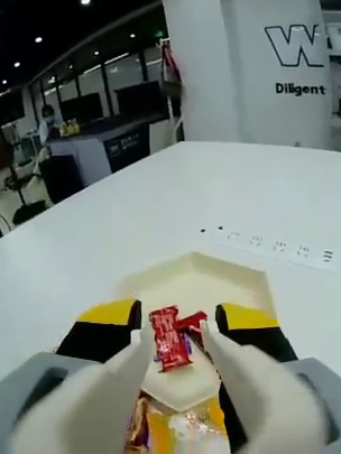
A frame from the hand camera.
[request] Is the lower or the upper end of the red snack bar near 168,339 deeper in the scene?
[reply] The upper end.
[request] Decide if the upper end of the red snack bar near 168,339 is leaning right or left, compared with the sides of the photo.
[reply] Left.
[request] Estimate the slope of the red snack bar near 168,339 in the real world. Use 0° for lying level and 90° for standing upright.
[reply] 0°.
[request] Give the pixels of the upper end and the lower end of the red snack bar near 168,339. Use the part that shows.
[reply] 159,309 and 176,369
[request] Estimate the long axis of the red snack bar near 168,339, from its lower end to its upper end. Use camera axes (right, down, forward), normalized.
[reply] (-0.22, -0.50, 0.84)
